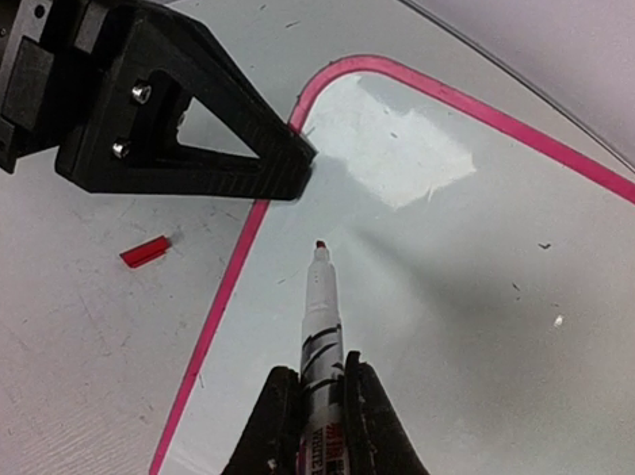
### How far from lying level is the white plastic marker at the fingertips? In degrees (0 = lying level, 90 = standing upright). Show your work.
Ends: upper 321,241; lower 322,474
Axis, lower to upper (right, down, forward): [0.00, -0.53, 0.85]
Up: [0.09, -0.54, -0.84]
Result: 25°.

